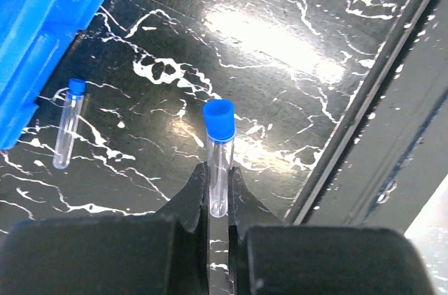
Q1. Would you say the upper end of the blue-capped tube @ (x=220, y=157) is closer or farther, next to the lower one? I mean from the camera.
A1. Closer

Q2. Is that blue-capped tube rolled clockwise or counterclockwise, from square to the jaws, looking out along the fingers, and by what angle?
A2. 1° CW

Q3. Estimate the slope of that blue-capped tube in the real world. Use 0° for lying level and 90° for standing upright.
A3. 32°

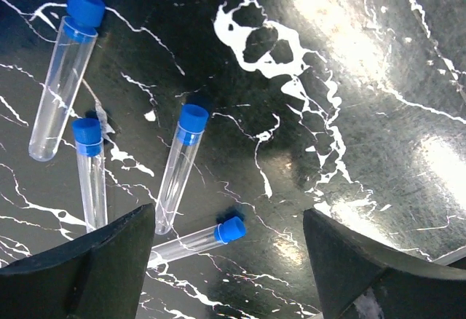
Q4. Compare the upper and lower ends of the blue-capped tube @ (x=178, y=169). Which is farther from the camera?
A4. Lower

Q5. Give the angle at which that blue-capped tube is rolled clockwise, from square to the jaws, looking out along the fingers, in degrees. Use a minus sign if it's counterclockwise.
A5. 19

